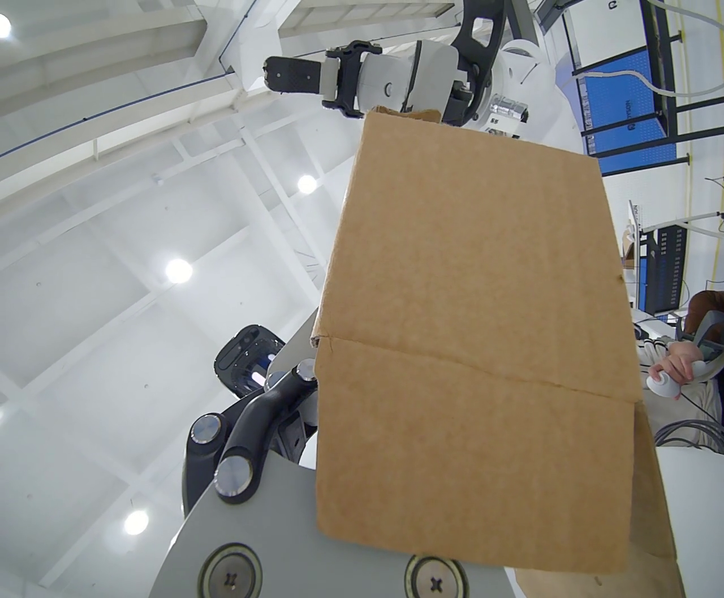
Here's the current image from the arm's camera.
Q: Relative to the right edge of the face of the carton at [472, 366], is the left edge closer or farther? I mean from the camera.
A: closer
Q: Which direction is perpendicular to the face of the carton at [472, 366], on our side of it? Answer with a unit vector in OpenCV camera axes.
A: x=0.07, y=-0.29, z=-0.95
